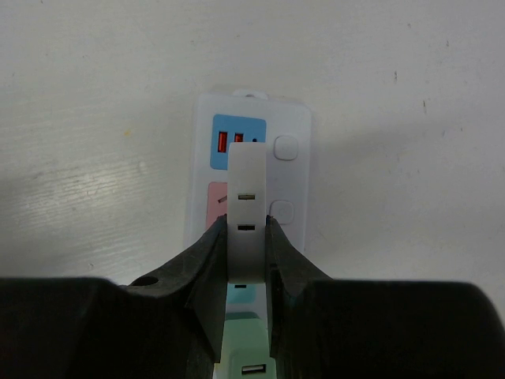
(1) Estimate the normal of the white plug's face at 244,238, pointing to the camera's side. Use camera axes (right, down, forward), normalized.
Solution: [0.10, 0.05, -0.99]
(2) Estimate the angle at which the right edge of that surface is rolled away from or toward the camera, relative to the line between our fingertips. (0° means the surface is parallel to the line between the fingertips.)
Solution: 8 deg away from the camera
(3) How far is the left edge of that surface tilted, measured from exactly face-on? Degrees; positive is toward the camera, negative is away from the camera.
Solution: 4
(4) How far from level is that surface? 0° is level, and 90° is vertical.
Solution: 7 deg
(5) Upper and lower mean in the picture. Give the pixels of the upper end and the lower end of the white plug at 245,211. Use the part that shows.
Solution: 246,142 and 245,283
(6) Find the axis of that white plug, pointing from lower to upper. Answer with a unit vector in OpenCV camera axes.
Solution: [0.01, -1.00, 0.01]
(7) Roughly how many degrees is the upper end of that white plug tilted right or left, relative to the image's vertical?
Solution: 0 deg
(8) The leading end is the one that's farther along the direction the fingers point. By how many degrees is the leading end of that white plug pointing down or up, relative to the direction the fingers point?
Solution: 39 deg up
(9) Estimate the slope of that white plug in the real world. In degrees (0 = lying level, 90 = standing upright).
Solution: 1 deg
